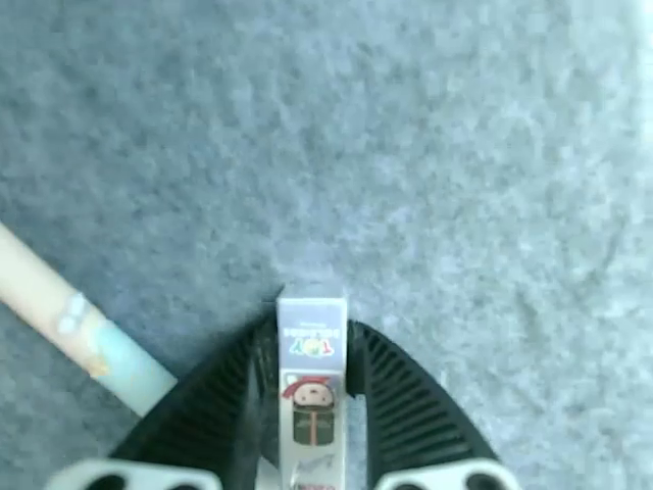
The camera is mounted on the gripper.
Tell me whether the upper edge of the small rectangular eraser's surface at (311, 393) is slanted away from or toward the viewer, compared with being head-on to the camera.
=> Toward.
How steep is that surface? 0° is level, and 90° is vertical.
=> 4 degrees.
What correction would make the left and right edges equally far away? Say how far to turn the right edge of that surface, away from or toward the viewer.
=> Turn it 5 degrees away from the viewer.
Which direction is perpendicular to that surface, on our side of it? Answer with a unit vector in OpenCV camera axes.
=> (-0.05, 0.27, -0.96)
